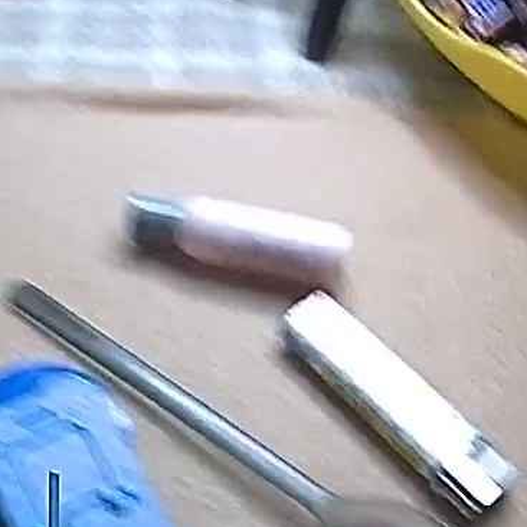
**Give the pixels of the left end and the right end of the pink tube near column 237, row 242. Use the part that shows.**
column 122, row 221 and column 350, row 265

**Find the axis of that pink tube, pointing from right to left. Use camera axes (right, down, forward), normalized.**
x=-0.97, y=-0.18, z=0.14

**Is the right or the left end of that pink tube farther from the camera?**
left

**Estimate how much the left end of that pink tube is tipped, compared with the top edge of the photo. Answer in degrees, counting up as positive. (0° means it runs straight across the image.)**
11

